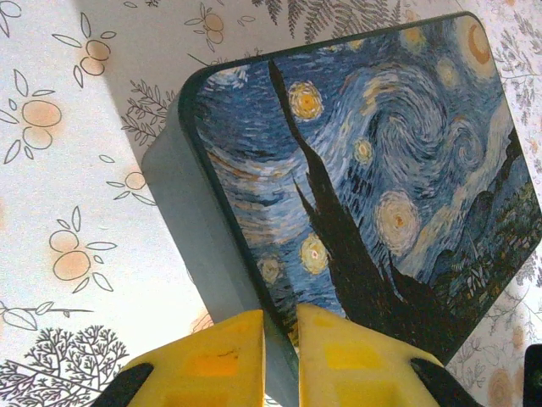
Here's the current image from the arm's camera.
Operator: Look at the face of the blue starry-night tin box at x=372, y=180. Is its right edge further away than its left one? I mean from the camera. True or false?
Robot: true
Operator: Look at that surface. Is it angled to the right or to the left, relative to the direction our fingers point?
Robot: right
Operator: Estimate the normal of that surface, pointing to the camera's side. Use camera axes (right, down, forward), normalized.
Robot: (0.51, -0.11, -0.85)
